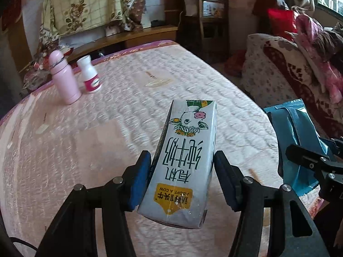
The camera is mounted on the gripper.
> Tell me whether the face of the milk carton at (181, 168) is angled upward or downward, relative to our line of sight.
Upward
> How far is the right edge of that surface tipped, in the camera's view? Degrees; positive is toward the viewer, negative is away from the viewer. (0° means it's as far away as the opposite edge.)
8
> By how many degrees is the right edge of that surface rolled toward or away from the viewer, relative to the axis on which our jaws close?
Toward the viewer by 8 degrees
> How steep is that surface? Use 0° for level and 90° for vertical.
5 degrees
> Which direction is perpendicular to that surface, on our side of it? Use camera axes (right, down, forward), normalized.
[-0.17, -0.61, -0.77]
